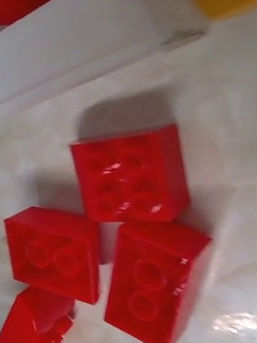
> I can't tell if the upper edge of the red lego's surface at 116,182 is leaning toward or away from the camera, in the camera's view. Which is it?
Toward.
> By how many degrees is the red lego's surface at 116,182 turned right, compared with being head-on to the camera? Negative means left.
-36
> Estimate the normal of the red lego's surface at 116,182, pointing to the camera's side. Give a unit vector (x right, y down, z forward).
x=-0.56, y=0.21, z=-0.81
